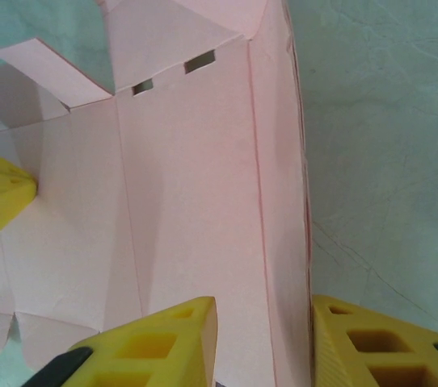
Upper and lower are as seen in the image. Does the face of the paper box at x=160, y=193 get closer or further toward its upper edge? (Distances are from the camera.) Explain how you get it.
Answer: Normal (right, down, forward): (-0.55, 0.12, -0.83)
Result: Closer.
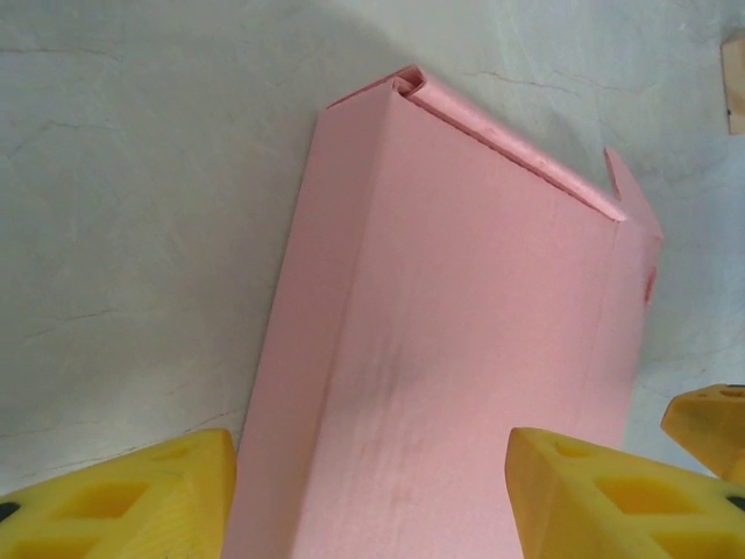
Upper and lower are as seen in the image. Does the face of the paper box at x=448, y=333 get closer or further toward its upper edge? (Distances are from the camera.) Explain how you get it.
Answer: Normal (right, down, forward): (0.59, 0.09, -0.80)
Result: Closer.
